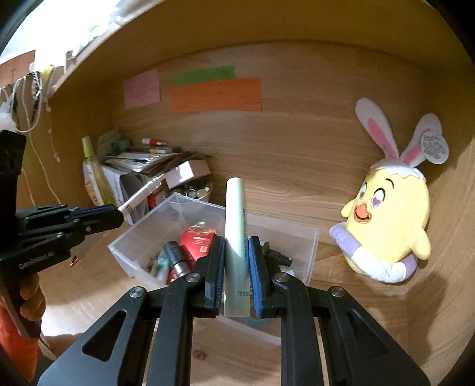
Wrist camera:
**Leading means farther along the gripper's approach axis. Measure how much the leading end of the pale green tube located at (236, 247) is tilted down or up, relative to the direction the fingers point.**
Up by 36°

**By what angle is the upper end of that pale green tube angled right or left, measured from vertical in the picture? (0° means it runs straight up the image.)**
Left by 2°

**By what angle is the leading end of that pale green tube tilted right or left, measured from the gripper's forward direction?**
Left by 1°

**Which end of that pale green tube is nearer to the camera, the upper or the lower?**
Lower

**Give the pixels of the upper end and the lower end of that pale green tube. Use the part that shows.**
(234, 177) and (238, 316)

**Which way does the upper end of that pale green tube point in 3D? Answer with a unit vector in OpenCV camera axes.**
[-0.03, -0.76, 0.65]

